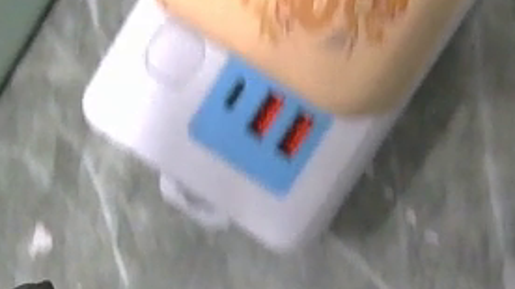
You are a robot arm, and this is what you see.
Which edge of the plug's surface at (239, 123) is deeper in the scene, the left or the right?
Left.
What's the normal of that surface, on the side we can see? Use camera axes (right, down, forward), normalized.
x=-0.39, y=-0.09, z=-0.92
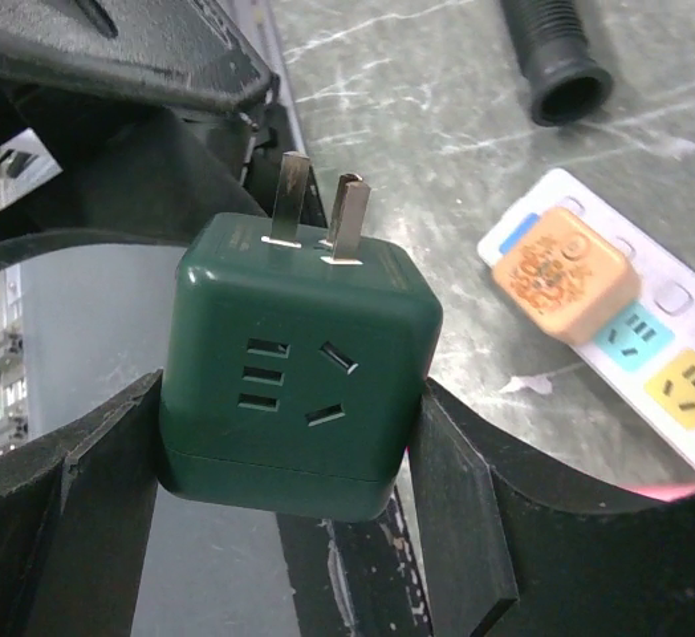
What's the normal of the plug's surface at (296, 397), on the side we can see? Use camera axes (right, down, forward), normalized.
x=0.08, y=0.40, z=-0.92
